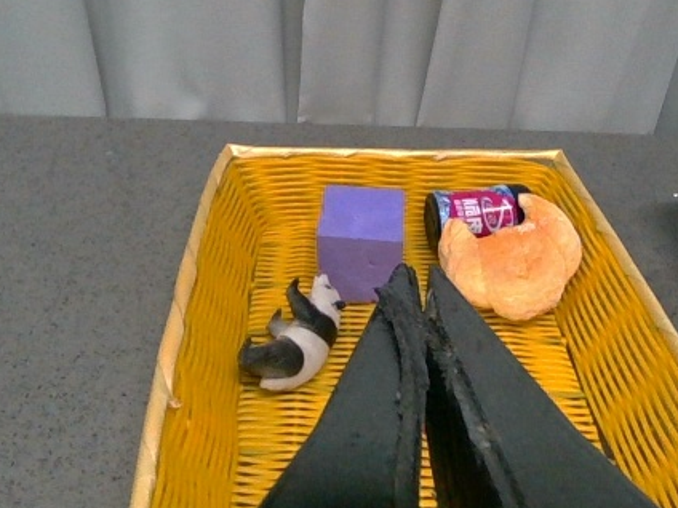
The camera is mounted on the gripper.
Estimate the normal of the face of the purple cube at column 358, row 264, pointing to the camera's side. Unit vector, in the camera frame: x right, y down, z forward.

(-0.08, 0.68, -0.73)

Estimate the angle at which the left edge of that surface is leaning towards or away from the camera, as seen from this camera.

4 degrees away

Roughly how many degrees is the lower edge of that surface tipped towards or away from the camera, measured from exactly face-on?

44 degrees away

